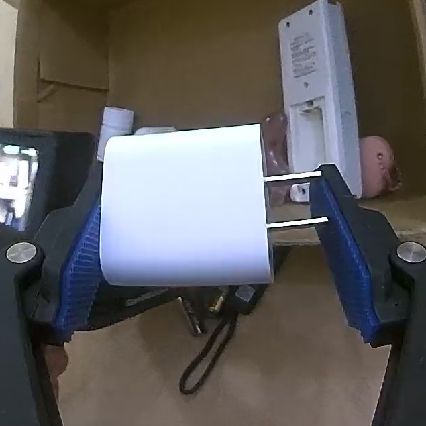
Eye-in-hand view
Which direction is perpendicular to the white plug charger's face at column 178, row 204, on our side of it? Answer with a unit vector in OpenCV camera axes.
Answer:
x=-0.10, y=-0.10, z=-0.99
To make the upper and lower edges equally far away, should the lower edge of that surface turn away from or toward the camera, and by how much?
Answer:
Turn it away from the camera by 7°.
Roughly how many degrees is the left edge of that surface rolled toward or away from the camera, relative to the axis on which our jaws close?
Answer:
Away by 5°.
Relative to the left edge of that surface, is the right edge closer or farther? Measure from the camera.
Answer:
Closer.
